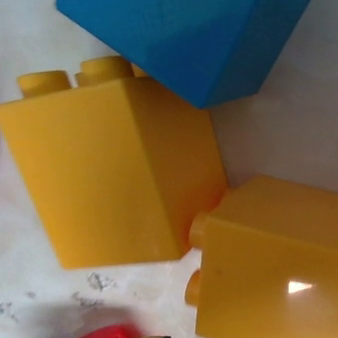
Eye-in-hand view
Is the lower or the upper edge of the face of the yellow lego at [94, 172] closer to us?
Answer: Upper.
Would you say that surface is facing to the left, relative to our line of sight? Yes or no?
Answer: Yes.
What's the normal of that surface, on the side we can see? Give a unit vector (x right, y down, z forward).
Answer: (-0.50, 0.29, -0.82)
